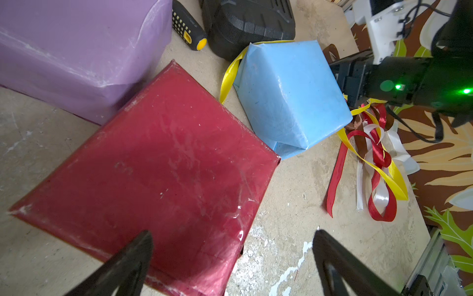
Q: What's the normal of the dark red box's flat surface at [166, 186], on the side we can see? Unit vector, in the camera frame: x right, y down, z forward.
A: (0.44, -0.23, -0.87)
